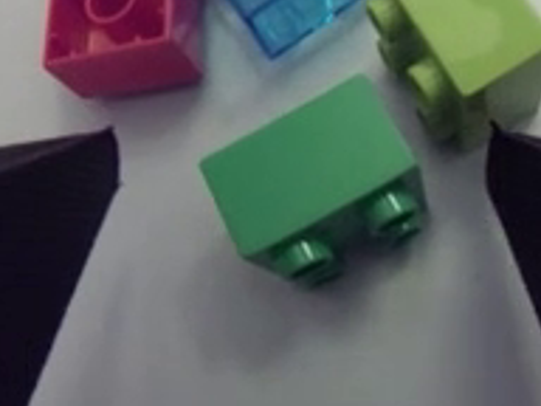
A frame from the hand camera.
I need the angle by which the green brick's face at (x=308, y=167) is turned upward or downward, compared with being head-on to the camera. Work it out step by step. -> Normal (right, down, forward): (-0.26, -0.22, -0.94)
Result: 16° upward
